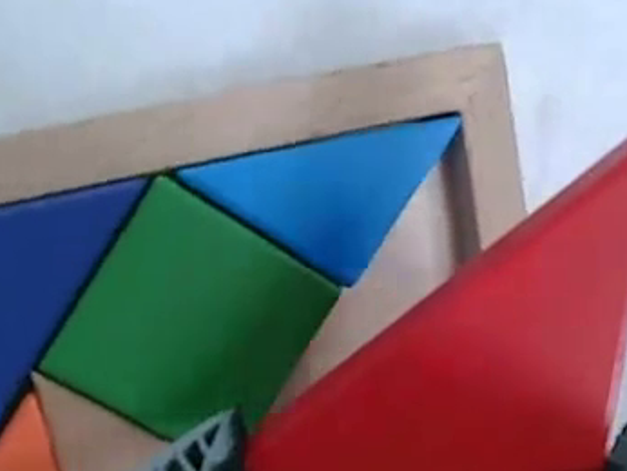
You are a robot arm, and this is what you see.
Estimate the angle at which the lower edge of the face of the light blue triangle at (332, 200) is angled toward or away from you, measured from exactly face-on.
2° toward me
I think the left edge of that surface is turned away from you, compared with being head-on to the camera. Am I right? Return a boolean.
False
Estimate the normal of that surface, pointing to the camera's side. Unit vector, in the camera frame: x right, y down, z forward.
(0.23, 0.00, -0.97)
